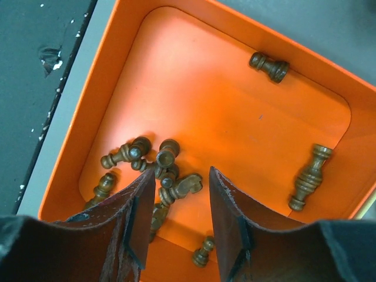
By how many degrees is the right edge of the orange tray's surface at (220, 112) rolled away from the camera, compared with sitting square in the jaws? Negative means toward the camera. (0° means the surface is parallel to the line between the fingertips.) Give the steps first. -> Normal (right, down, forward): [-0.05, 0.23, -0.97]
Line between the fingertips: [1.00, 0.01, 0.01]
Result: -3
